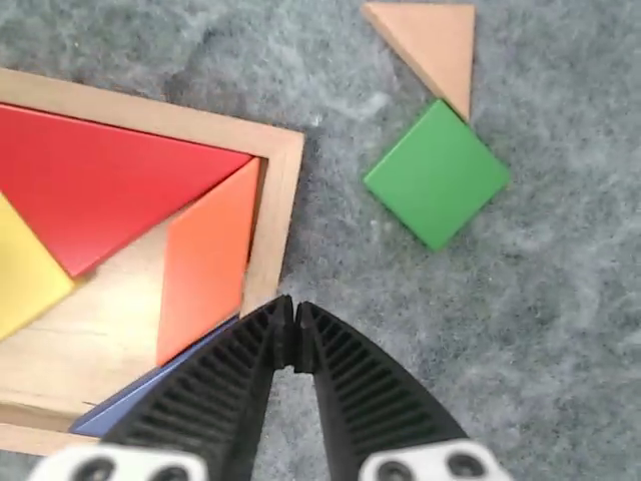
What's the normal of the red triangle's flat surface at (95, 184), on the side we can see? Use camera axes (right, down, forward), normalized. (0.09, 0.17, -0.98)
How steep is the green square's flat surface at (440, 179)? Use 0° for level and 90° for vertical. 1 degree
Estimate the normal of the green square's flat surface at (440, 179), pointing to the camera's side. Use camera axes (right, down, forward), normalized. (0.06, 0.17, -0.98)
